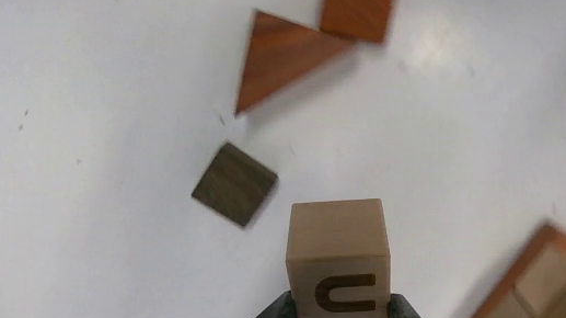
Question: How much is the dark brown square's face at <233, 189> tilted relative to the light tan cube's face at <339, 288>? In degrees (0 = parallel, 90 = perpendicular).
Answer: 8°

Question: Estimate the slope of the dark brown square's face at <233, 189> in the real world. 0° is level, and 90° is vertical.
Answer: 1°

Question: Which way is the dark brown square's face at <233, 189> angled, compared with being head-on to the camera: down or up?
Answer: down

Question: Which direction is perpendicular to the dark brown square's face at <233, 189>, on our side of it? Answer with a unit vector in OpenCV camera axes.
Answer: x=-0.08, y=0.23, z=-0.97

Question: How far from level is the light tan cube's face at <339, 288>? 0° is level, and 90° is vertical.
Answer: 9°

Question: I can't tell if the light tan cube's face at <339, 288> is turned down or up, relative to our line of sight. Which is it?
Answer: down

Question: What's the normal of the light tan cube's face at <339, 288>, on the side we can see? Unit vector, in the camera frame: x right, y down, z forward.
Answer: x=-0.11, y=0.36, z=-0.93

